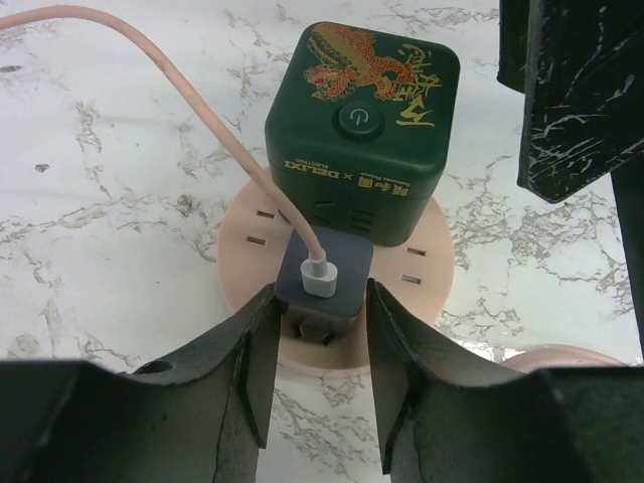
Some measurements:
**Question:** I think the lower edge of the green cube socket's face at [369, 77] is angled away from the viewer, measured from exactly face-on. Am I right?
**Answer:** Nope

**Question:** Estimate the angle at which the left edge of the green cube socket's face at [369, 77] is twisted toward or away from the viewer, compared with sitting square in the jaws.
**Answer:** 3 degrees toward the viewer

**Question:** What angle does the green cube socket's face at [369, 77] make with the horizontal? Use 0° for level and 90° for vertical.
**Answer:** 1 degree

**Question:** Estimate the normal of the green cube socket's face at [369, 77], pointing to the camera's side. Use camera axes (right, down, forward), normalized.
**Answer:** (0.03, -0.38, -0.92)

